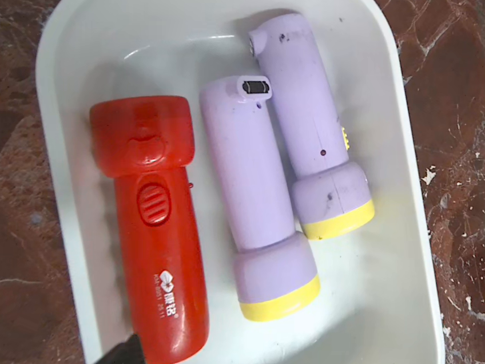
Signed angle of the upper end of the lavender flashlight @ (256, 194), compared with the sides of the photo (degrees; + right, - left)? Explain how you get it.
Ends: upper (225, 78); lower (289, 314)
Result: -15

